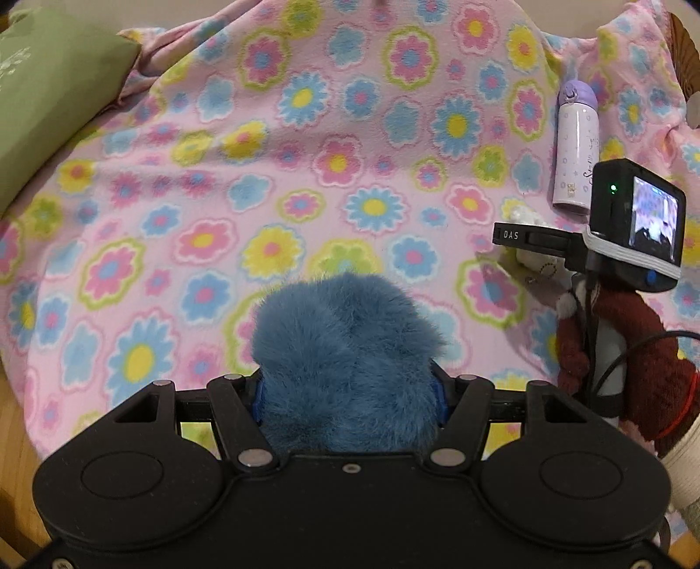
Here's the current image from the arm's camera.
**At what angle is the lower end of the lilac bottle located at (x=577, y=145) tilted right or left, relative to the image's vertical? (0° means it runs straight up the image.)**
left by 4 deg

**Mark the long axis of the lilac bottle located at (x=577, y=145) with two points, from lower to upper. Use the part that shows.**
(x=569, y=211) and (x=579, y=80)

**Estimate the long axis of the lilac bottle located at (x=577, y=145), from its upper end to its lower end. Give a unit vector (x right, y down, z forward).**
(-0.23, 0.96, 0.15)

